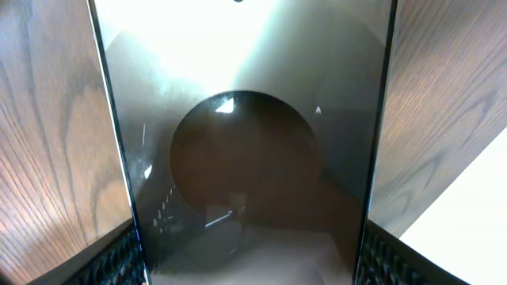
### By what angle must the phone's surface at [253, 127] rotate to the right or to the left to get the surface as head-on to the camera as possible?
Turn it right by 2 degrees.

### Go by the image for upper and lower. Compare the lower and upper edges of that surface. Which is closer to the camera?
Upper.

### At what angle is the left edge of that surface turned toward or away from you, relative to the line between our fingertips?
Away by 1 degree.

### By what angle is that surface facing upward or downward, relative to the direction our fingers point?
Up by 8 degrees.

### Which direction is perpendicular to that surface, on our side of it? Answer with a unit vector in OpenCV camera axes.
x=-0.03, y=0.31, z=-0.95

